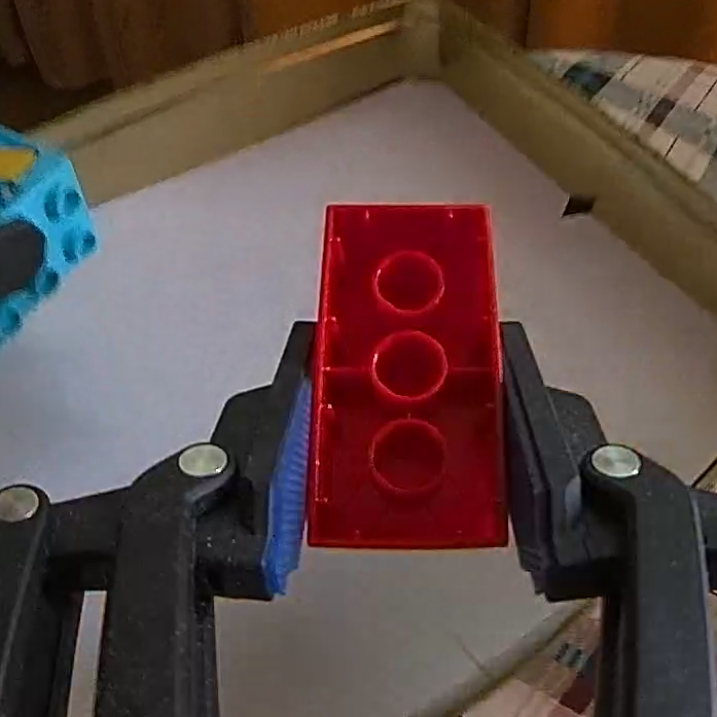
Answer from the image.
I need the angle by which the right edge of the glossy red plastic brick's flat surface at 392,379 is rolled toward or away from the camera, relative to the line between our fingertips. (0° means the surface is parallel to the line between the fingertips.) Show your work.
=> Normal (right, down, forward): x=-0.15, y=-0.26, z=-0.95
Line between the fingertips: x=1.00, y=0.01, z=-0.06
Result: 5 degrees toward
